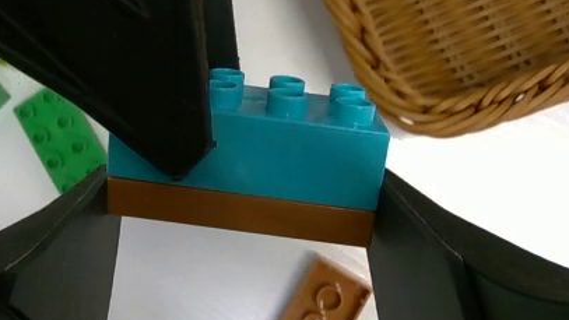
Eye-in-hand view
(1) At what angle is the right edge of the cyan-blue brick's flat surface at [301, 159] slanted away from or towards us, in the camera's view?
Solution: 2° away
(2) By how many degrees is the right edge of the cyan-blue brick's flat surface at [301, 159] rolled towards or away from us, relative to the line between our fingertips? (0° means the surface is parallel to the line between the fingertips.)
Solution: 3° towards
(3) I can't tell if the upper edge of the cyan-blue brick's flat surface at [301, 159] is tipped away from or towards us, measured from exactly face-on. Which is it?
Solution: towards
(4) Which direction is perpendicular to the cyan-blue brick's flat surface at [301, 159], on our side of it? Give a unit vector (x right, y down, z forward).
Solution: [0.01, 0.39, -0.92]
